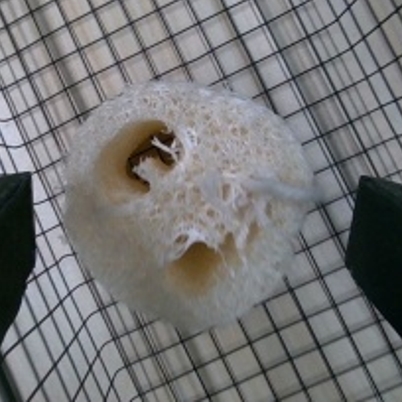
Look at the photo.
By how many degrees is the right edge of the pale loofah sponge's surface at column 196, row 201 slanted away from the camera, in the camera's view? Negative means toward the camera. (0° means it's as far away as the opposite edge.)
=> -11
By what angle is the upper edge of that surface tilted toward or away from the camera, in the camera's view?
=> toward by 10 degrees
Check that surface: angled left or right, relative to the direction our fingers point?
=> left
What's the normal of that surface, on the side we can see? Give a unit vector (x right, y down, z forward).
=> [-0.18, 0.16, -0.97]
